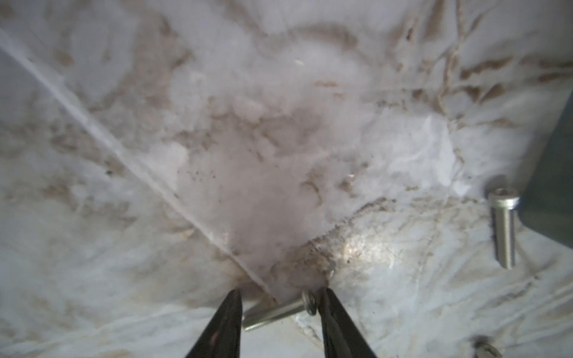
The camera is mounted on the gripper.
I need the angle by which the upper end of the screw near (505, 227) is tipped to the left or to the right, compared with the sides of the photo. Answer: Left by 2 degrees
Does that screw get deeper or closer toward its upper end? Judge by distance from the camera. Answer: Closer
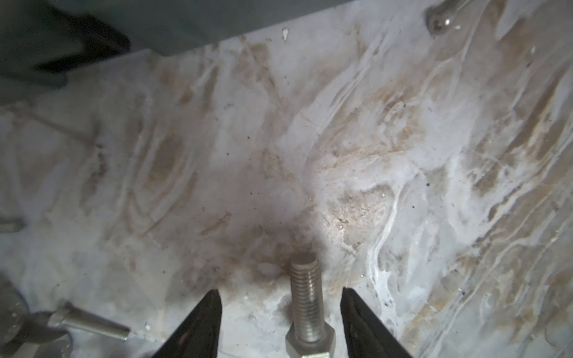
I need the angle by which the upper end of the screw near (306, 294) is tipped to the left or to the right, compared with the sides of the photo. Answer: Left by 4 degrees
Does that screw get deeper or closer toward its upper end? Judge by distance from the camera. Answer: Closer
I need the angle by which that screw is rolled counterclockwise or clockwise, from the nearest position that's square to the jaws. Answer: CCW by 6 degrees
